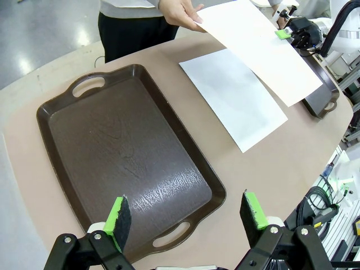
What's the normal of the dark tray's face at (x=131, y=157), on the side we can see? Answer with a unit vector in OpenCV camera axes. x=0.21, y=-0.37, z=-0.91
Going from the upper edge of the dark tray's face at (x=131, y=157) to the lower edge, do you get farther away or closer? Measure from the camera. Closer
